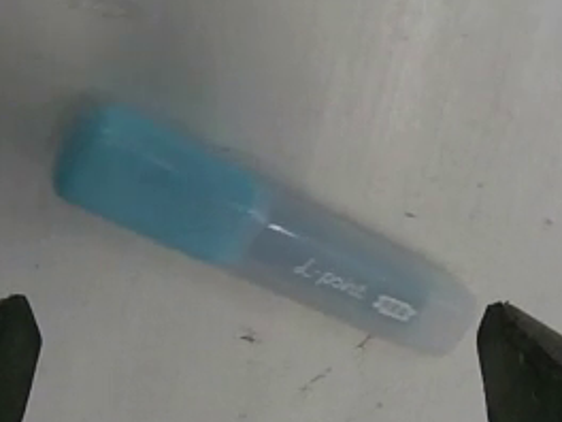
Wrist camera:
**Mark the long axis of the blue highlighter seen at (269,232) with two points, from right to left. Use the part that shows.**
(470,328) and (67,136)

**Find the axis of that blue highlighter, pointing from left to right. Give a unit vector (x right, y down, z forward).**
[0.76, 0.38, 0.54]

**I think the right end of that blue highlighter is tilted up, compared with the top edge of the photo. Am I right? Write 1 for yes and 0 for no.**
0

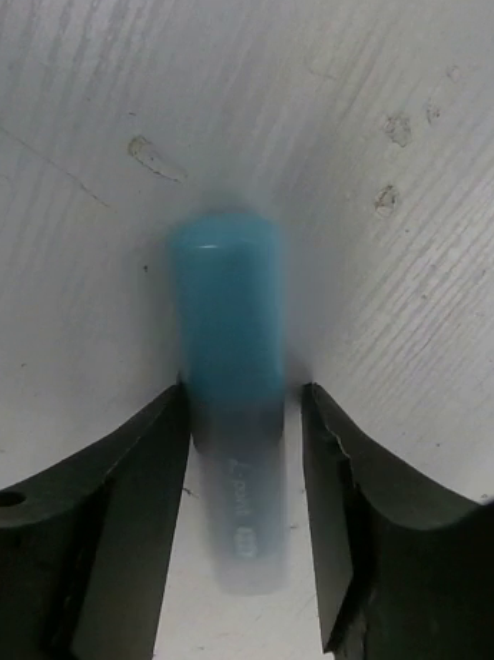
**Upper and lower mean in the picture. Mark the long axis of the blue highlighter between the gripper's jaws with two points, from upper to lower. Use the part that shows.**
(223,213) and (252,593)

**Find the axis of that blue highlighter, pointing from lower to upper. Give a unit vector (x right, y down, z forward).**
[-0.05, -0.87, -0.49]

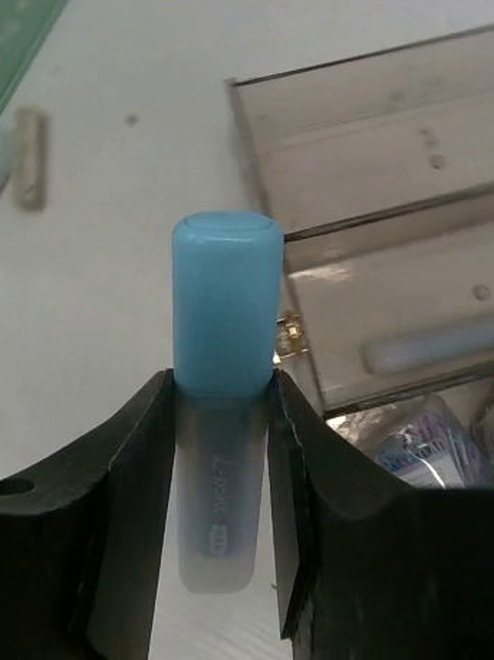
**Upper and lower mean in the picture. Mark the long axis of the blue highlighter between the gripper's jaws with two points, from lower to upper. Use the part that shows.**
(215,593) and (227,212)

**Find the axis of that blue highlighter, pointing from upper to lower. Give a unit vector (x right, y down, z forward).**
[-0.05, 0.91, 0.42]

